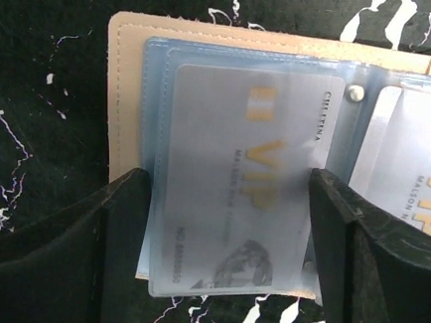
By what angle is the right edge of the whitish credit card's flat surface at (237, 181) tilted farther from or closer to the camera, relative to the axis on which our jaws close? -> 0 degrees
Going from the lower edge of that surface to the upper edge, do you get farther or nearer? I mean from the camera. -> Nearer
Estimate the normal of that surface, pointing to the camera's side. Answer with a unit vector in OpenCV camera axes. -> (-0.06, 0.47, -0.88)
